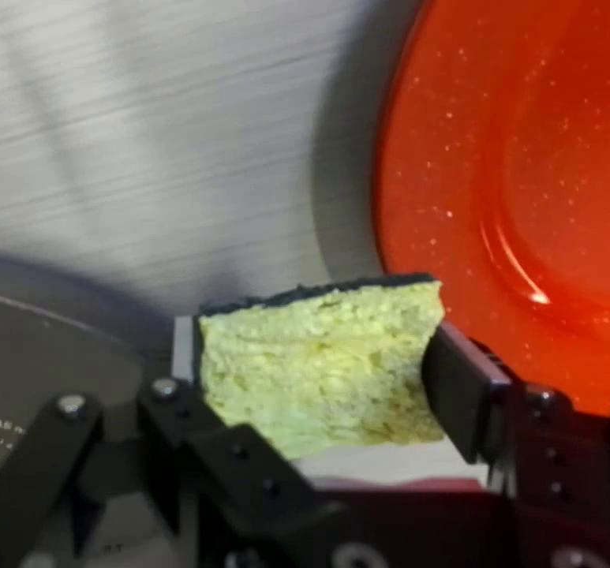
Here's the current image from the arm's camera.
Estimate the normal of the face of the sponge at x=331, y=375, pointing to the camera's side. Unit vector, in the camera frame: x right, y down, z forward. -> [0.23, 0.34, -0.91]
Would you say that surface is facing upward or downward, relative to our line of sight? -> down
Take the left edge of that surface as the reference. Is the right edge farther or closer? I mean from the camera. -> farther
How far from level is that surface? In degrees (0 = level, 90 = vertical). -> 19°
